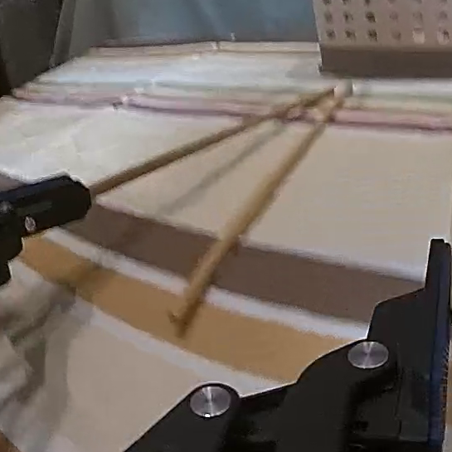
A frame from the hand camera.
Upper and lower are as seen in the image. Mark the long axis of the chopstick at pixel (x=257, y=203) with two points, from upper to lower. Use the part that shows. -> (x=352, y=85) and (x=168, y=324)
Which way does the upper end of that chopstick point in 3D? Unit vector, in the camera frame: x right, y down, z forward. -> x=0.49, y=-0.59, z=0.64
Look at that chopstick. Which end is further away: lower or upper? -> upper
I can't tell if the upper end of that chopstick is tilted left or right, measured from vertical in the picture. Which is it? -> right
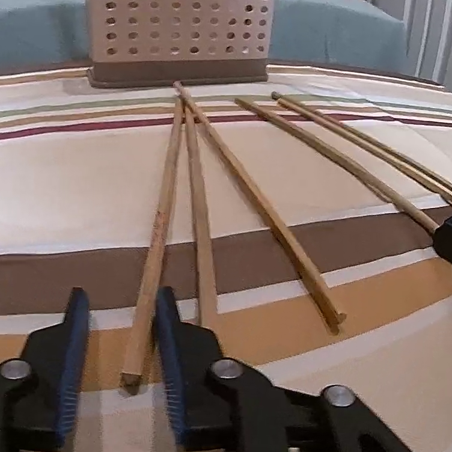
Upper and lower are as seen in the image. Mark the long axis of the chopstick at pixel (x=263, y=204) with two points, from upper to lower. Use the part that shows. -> (x=173, y=85) and (x=340, y=329)
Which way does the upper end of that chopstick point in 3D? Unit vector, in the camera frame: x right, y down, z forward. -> x=-0.33, y=-0.63, z=0.70
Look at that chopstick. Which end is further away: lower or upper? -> upper
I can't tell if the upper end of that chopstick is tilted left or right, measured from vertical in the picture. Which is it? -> left
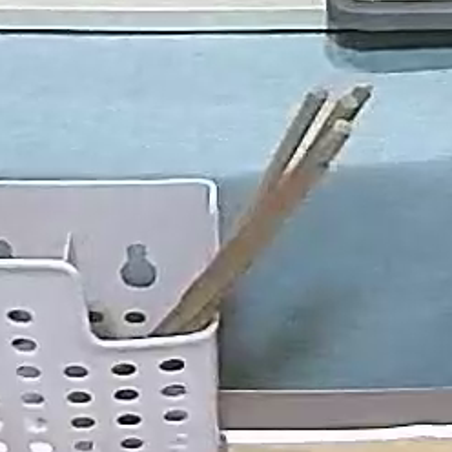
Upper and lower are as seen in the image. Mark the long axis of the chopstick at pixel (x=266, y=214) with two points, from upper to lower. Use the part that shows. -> (x=361, y=82) and (x=168, y=343)
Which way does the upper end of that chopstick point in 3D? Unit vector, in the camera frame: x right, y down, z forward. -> x=0.38, y=-0.55, z=-0.74
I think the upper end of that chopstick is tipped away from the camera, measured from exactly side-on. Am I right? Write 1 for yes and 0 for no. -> 0
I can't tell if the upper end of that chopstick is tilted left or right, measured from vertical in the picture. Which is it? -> right
